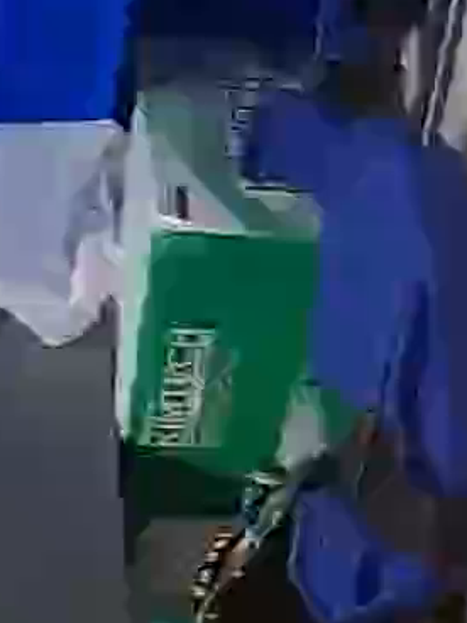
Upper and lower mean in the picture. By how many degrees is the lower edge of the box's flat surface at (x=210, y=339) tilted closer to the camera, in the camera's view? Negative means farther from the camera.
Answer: -37
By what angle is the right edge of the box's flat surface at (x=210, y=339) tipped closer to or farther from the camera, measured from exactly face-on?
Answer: farther by 5°
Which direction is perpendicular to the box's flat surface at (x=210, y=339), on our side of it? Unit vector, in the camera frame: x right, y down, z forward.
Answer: [0.08, 0.59, -0.81]
